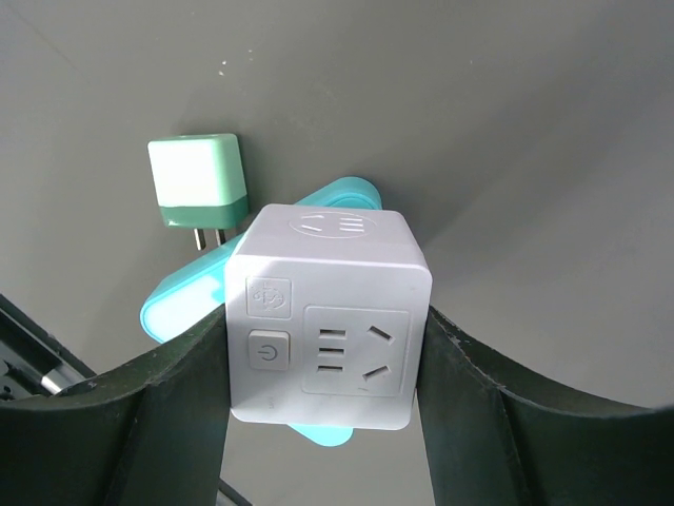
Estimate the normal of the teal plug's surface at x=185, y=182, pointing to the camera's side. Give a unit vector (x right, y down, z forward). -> x=-0.25, y=0.33, z=-0.91
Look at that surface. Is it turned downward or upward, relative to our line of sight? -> down
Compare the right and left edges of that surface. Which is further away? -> left
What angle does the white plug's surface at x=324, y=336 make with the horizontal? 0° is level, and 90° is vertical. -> 14°
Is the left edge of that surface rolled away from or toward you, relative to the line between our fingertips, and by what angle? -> away by 1°
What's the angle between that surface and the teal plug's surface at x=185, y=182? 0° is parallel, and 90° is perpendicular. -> 14°
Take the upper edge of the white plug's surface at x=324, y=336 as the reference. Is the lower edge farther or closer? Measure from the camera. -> farther
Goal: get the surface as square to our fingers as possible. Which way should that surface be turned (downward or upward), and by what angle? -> turn it down by 33°
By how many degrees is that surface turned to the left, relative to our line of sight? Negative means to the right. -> 2
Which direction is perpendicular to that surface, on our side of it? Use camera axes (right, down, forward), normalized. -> x=0.00, y=0.29, z=-0.96
